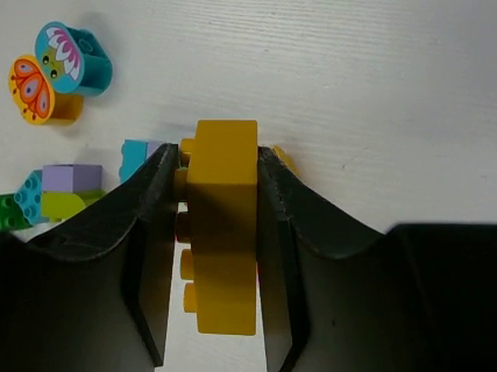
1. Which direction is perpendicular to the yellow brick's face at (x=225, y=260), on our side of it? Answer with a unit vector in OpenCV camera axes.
x=-0.03, y=0.58, z=-0.81
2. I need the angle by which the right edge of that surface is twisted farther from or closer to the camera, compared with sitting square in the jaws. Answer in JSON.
{"direction": "closer", "degrees": 5}
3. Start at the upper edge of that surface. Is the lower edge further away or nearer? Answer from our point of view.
further away
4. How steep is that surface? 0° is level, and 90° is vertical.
36°
